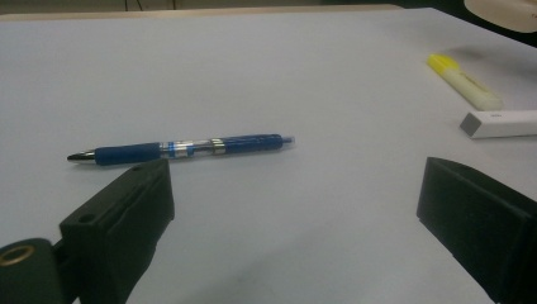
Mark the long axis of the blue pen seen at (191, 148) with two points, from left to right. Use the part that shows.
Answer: (67, 159) and (293, 139)
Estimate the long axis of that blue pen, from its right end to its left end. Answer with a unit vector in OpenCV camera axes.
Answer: x=-0.95, y=0.09, z=-0.28
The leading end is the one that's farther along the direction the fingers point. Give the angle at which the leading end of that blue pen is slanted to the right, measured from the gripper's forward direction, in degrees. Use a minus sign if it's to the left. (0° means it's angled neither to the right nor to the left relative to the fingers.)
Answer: 73
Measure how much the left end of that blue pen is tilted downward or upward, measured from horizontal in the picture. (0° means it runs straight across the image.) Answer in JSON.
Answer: {"direction": "down", "degrees": 5}
